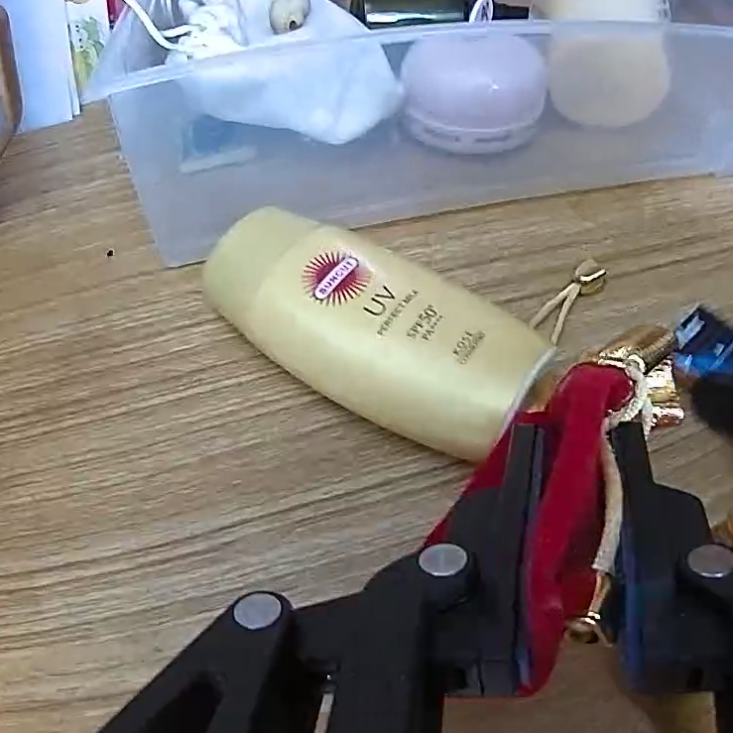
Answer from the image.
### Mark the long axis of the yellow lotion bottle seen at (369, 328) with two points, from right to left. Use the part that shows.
(520, 417) and (222, 234)

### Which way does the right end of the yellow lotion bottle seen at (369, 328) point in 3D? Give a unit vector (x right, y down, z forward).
(0.77, 0.48, -0.42)

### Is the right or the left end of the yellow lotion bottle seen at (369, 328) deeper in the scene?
left

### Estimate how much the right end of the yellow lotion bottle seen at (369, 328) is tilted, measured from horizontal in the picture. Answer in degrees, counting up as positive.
-32

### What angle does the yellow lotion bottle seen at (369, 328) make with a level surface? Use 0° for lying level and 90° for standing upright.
0°

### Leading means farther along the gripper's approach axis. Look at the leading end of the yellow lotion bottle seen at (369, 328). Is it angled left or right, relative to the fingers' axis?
left

